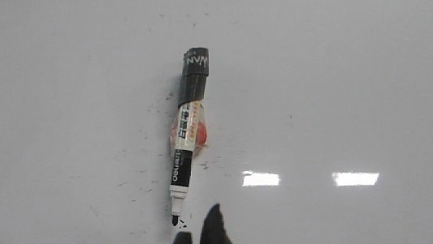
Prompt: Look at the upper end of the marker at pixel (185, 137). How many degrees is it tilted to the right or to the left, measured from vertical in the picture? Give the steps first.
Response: Ends: upper (198, 47); lower (173, 224)
Result: 8° right

